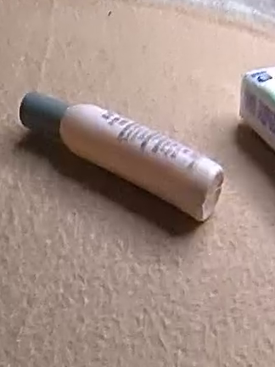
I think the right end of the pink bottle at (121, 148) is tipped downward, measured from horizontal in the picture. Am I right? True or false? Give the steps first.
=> Ends: right (217, 204); left (20, 103)
Result: true
